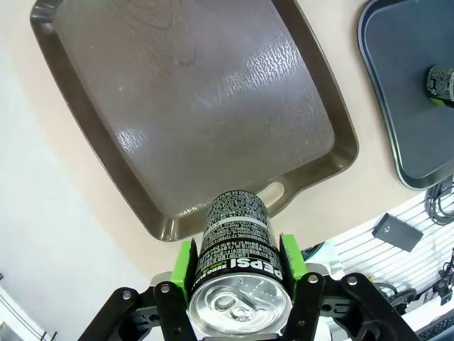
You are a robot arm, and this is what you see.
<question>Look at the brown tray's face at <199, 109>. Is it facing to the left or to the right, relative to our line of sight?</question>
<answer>left</answer>
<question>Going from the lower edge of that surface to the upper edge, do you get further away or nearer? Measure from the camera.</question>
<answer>nearer</answer>
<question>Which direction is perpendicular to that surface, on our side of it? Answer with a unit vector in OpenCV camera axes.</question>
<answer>[-0.08, 0.39, -0.92]</answer>
